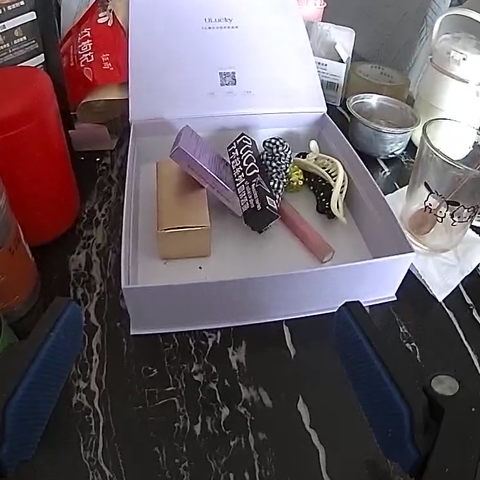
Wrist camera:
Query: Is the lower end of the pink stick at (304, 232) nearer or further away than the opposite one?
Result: nearer
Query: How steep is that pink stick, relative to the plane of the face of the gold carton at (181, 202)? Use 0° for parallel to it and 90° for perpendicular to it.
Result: 1 deg
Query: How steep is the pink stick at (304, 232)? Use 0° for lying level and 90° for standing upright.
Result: 1 deg
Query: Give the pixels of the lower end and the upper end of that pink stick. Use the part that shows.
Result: (330, 260) and (279, 204)
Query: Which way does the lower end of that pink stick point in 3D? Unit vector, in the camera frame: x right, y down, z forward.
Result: (0.51, 0.66, -0.55)
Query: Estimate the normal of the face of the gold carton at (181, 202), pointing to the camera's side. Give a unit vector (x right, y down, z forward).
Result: (0.06, -0.68, -0.73)
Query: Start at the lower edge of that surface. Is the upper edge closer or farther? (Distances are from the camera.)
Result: farther
